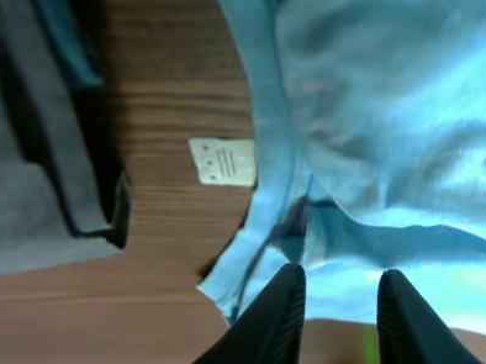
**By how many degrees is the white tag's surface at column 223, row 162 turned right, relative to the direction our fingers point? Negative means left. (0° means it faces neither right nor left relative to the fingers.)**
1

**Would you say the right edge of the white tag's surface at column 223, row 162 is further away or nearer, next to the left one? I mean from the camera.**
nearer

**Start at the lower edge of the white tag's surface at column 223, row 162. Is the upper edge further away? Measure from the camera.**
no

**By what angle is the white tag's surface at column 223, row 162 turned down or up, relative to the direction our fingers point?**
19° down

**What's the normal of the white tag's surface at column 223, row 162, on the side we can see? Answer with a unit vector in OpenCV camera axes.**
[-0.16, 0.78, -0.61]

